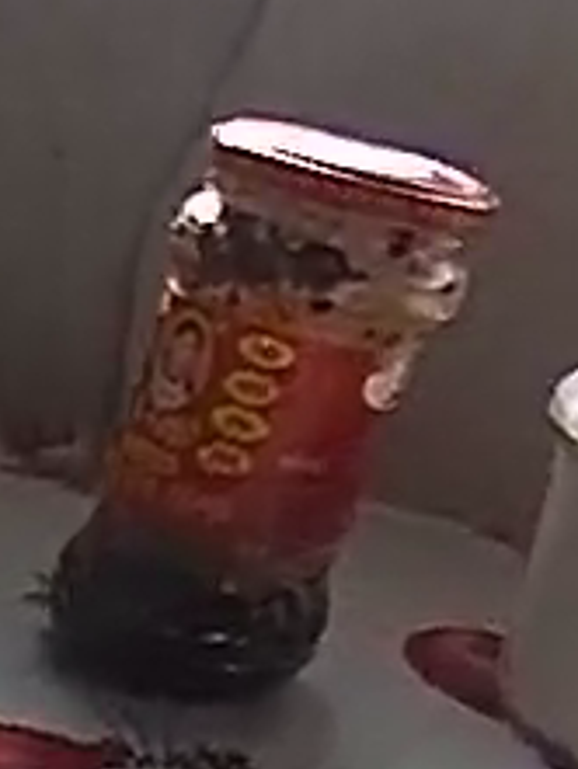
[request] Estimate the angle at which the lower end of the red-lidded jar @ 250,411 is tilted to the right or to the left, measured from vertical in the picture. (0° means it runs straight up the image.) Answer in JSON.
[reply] {"direction": "left", "degrees": 17}
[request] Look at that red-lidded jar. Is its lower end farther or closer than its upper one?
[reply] farther
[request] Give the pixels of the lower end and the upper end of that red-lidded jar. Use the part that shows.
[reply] 168,695 and 344,133
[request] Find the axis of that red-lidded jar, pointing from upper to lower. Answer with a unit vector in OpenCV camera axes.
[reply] [-0.25, 0.94, 0.25]
